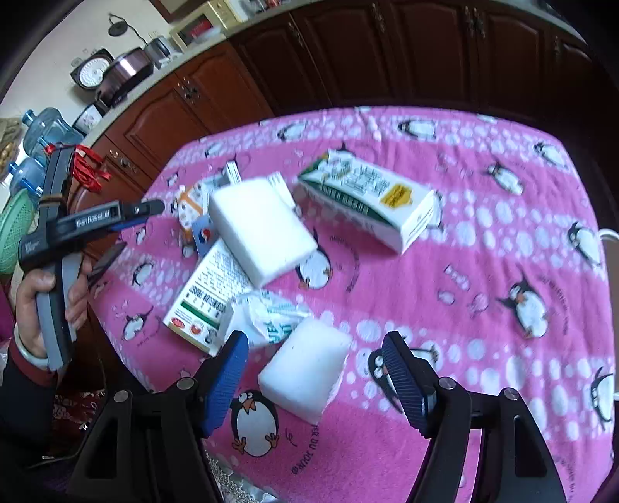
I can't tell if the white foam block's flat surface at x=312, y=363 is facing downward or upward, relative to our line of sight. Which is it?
up
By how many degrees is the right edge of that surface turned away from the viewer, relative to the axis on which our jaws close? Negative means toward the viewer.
2
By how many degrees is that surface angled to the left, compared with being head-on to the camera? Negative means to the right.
-2
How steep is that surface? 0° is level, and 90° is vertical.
27°
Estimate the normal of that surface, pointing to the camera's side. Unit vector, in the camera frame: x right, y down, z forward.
(0.03, -0.72, -0.69)
